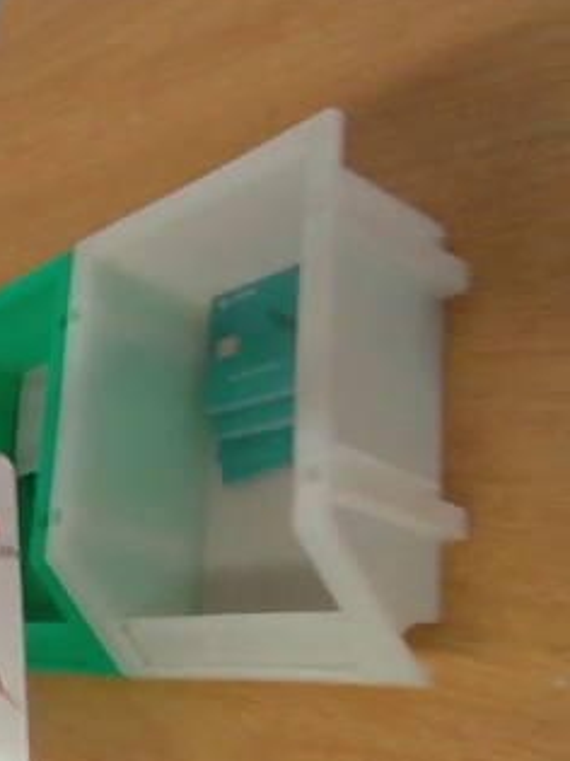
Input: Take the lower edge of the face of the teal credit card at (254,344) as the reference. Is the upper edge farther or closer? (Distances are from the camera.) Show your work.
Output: Normal (right, down, forward): (-0.57, -0.27, -0.78)
Result: farther
